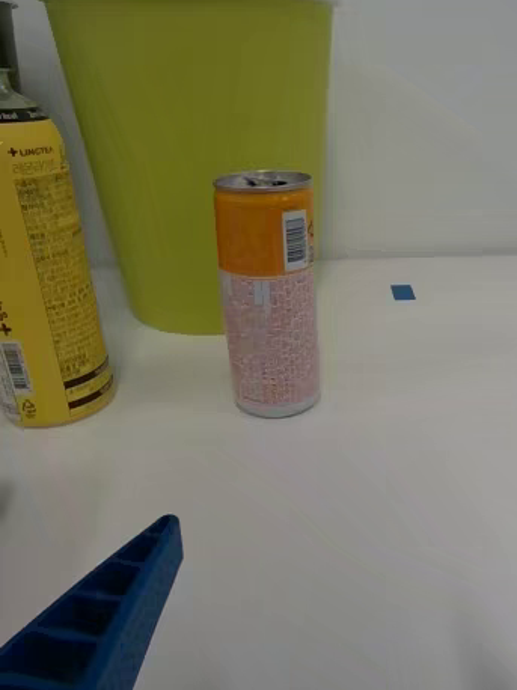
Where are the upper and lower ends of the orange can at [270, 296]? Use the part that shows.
[261, 171] and [279, 416]
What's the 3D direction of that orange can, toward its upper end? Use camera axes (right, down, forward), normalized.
[-0.08, -0.89, -0.44]
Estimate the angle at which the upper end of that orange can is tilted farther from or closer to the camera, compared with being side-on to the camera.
23° closer.
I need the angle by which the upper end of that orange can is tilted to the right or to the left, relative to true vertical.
0°.
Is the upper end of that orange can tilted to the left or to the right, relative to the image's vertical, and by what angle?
4° left.
